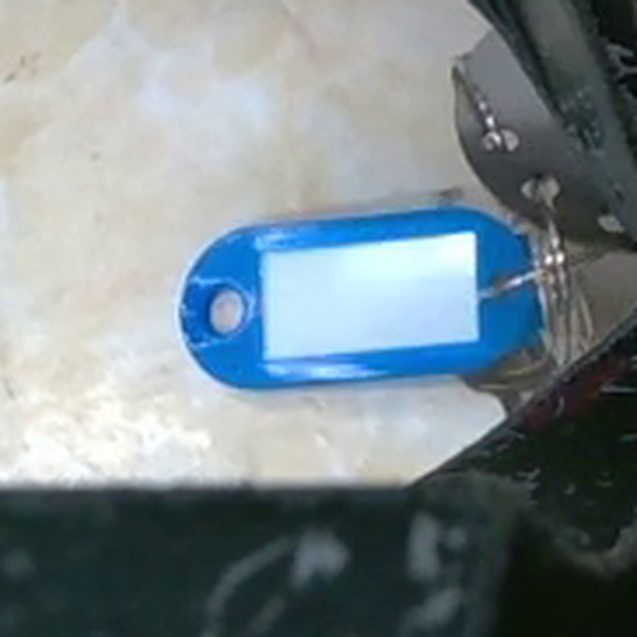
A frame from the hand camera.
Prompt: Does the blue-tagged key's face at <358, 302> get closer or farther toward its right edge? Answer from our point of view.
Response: Closer

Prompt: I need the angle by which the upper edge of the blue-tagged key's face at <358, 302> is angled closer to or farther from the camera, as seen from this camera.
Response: Farther by 3 deg

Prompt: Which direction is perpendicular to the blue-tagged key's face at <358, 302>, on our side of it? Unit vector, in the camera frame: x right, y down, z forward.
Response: x=-0.25, y=-0.05, z=-0.97

